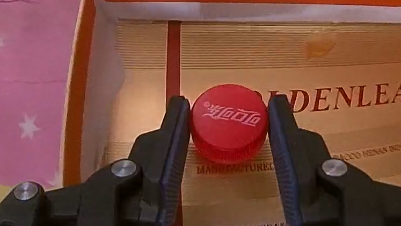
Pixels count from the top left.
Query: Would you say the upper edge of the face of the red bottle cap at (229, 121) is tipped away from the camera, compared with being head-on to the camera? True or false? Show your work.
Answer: Normal (right, down, forward): (-0.10, -0.46, -0.88)
Result: true
